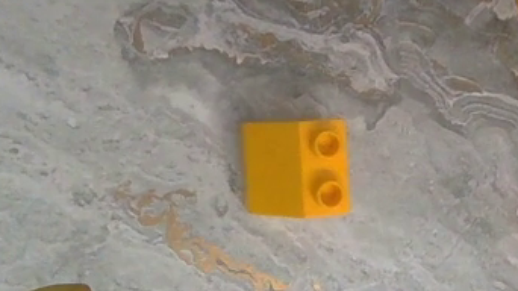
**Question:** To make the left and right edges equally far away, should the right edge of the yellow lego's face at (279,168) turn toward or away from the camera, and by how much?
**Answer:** Turn it away from the camera by 48 degrees.

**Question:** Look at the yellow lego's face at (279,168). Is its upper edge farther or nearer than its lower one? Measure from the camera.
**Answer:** Nearer.

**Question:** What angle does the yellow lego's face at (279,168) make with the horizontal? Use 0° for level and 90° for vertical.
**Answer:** 58 degrees.

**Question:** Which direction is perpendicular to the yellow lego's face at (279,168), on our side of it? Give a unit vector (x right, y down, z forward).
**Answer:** (-0.75, 0.14, -0.64)

